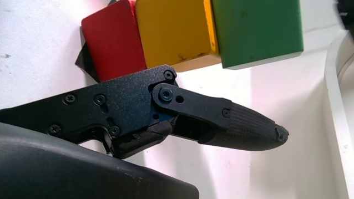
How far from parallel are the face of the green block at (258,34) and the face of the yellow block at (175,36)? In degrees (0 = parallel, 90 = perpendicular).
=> 4°
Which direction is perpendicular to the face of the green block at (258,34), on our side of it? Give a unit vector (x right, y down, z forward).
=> [-0.39, 0.16, -0.91]
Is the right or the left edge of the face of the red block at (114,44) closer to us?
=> right
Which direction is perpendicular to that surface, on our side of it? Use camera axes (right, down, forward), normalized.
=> [-0.40, 0.23, -0.89]
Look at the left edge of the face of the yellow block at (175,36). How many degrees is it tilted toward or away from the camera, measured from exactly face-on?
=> away by 26°
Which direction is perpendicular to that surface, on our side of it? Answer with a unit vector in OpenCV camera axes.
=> [-0.43, 0.09, -0.90]
